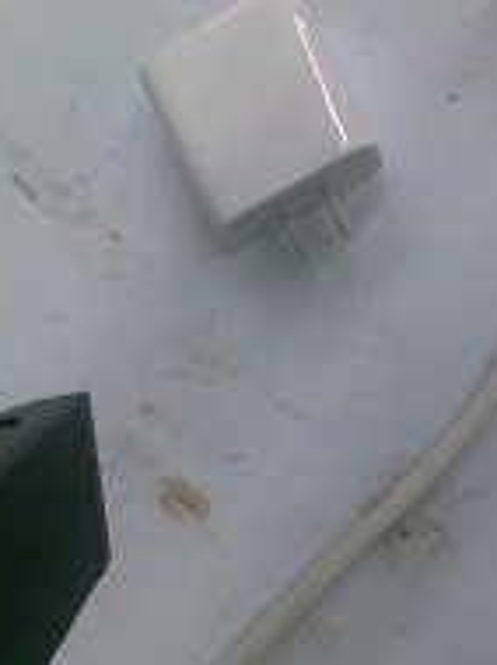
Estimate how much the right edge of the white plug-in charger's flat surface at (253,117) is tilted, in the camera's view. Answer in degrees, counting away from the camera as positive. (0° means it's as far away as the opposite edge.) -15
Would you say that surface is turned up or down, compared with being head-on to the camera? Up
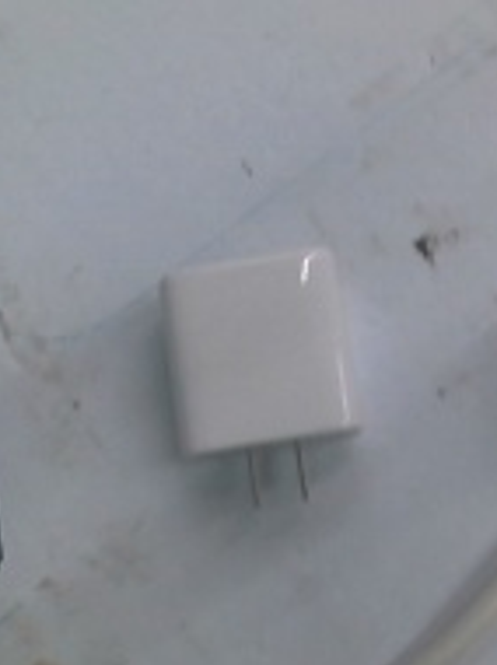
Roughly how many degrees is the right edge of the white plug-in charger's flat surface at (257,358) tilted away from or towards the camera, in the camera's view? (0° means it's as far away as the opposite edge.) 3 degrees towards
